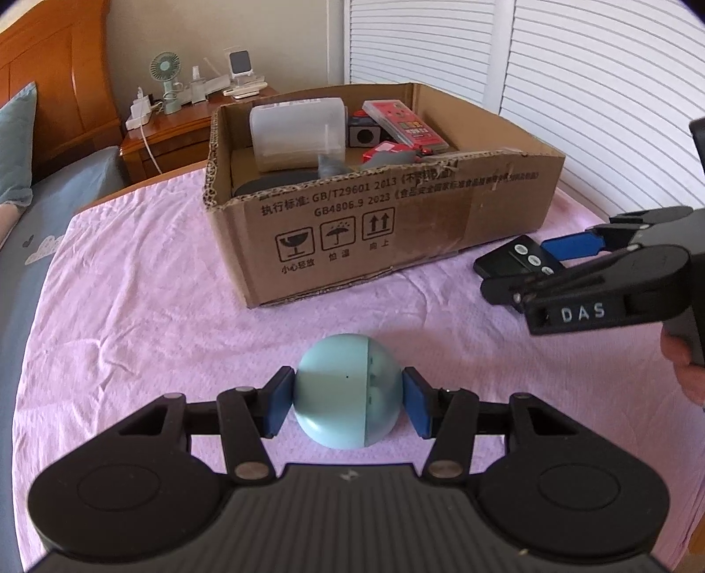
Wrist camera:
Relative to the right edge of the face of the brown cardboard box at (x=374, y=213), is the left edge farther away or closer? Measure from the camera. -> closer
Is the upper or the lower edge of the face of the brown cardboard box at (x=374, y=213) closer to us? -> upper
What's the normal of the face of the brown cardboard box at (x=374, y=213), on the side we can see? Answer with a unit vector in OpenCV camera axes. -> (0.36, 0.67, -0.65)
